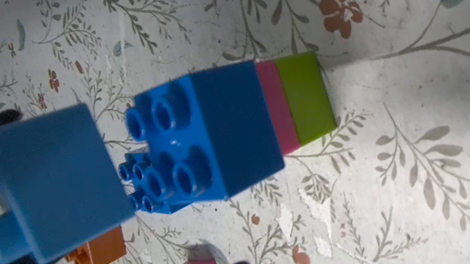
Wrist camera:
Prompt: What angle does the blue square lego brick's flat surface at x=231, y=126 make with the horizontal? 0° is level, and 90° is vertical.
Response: 88°

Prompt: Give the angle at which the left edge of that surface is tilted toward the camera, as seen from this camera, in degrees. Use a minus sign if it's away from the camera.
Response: 29

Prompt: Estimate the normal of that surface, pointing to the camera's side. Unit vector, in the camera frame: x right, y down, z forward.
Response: (0.49, -0.08, -0.87)

